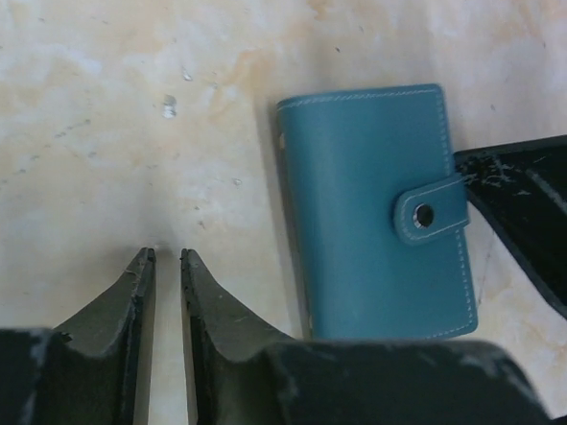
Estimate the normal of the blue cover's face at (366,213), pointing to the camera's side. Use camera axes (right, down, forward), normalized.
x=0.49, y=-0.02, z=-0.87

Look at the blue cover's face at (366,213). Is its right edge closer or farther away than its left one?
Farther away.

